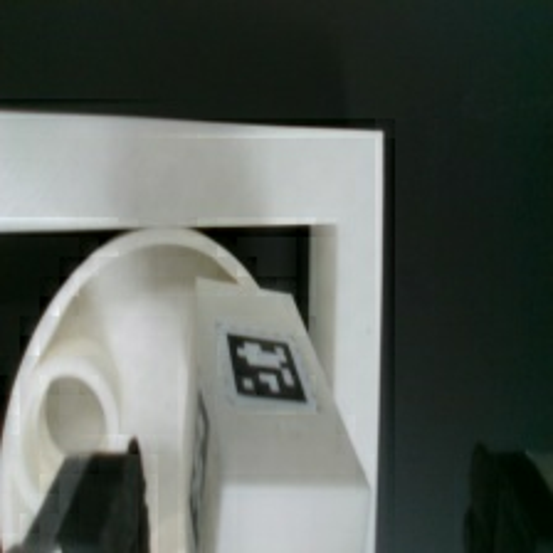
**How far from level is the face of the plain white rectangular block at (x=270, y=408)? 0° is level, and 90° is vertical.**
77 degrees

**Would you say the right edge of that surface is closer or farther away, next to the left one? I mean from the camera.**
Farther away

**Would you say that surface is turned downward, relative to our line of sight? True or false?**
False

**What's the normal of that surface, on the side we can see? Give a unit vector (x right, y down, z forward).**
(0.17, -0.93, -0.32)

